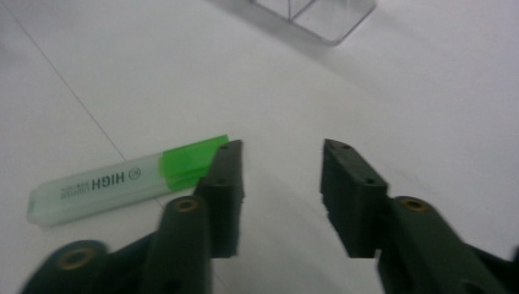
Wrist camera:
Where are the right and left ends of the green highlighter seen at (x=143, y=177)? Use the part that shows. (x=231, y=149) and (x=26, y=214)
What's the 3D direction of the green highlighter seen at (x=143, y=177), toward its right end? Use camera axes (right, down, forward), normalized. [0.95, -0.30, 0.03]
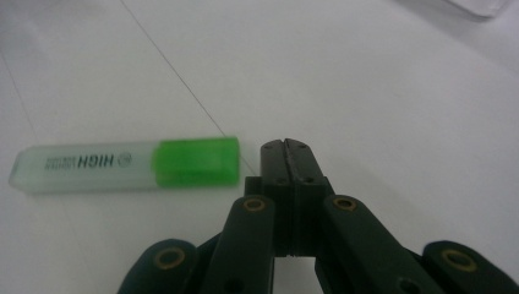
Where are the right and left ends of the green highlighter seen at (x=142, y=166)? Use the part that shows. (x=239, y=162) and (x=10, y=171)
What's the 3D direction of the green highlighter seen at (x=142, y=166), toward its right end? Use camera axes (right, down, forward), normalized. [0.99, -0.05, -0.09]
